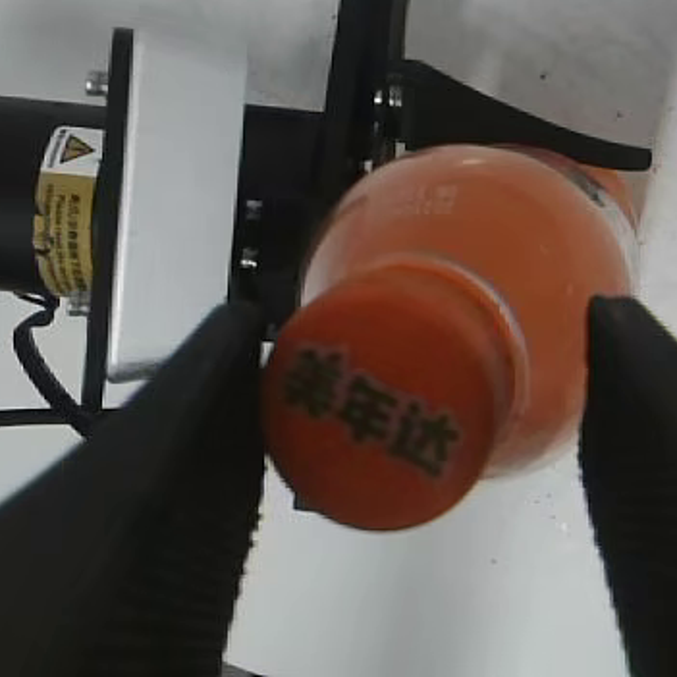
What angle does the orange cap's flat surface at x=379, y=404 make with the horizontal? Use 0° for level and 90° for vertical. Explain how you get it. Normal (right, down, forward): [-0.07, -0.16, -0.99]
Up: [-0.34, 0.23, -0.91]
Result: 28°
